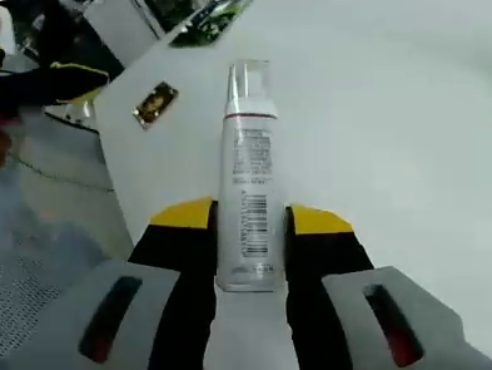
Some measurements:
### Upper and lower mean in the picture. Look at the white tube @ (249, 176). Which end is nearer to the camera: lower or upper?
Lower.

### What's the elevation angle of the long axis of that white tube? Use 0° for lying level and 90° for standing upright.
9 degrees.

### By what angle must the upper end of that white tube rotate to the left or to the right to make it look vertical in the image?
Turn it 2 degrees right.

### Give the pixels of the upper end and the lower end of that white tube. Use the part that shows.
(246, 60) and (253, 291)

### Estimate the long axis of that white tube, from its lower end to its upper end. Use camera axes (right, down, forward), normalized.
[-0.02, -0.95, 0.30]

